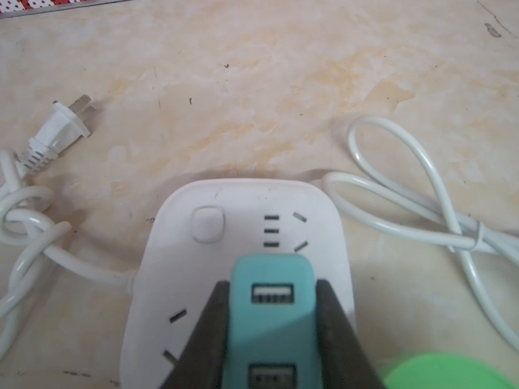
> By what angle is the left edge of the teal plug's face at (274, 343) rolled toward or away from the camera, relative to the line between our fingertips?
1° away
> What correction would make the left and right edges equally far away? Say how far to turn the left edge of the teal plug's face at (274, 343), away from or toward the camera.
0°
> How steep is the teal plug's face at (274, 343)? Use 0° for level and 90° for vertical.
13°
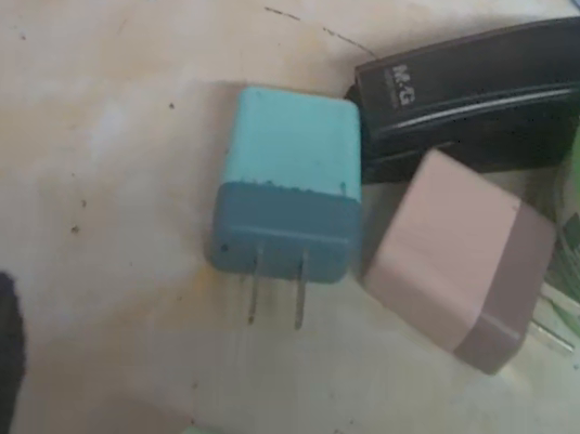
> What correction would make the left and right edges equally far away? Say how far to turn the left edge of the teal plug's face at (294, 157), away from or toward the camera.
turn it 8° away from the camera
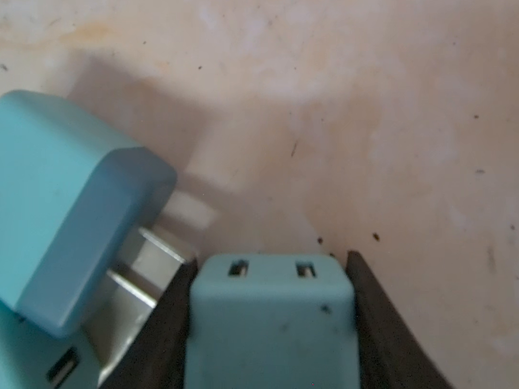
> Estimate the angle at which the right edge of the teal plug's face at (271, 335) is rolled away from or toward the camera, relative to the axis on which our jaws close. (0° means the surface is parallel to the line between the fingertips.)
1° toward
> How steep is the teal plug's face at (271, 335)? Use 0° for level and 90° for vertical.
3°
